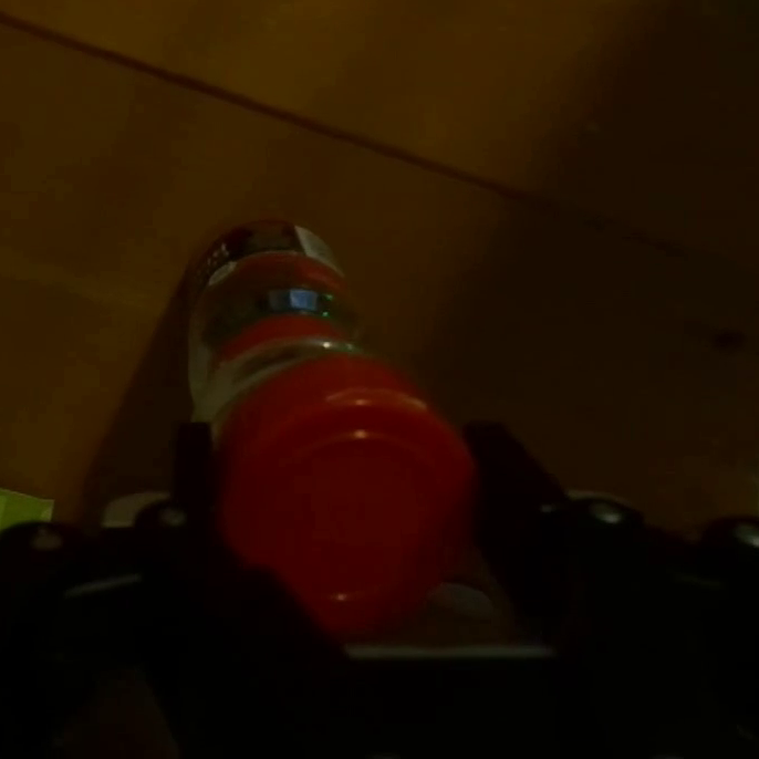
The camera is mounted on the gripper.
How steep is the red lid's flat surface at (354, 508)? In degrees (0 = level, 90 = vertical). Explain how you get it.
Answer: Normal (right, down, forward): [0.29, 0.27, -0.92]
Up: [0.26, 0.40, -0.88]
Result: 8 degrees.
